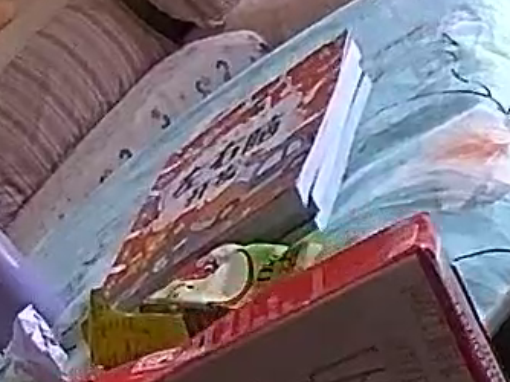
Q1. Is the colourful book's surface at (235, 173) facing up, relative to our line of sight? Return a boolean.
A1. true

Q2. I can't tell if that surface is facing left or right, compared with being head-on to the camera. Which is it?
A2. left

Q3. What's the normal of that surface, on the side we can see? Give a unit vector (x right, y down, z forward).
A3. (-0.62, -0.72, -0.31)

